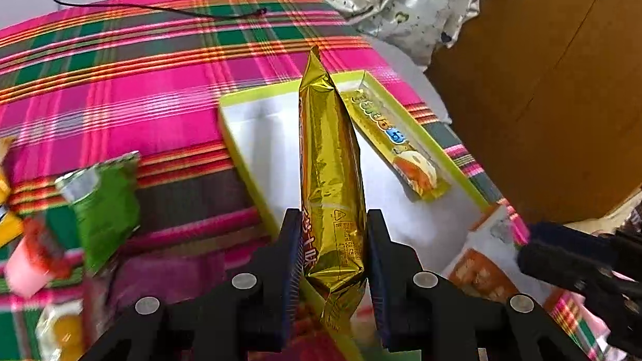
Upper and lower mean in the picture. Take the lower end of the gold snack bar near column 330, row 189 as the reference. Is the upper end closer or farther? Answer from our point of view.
Farther
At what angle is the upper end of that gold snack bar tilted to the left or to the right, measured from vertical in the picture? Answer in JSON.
{"direction": "left", "degrees": 6}
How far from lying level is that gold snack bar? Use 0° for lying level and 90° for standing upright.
3 degrees
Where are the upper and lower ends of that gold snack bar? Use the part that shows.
column 316, row 46 and column 345, row 331
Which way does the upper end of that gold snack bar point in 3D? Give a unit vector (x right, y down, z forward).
[-0.07, -0.85, 0.52]
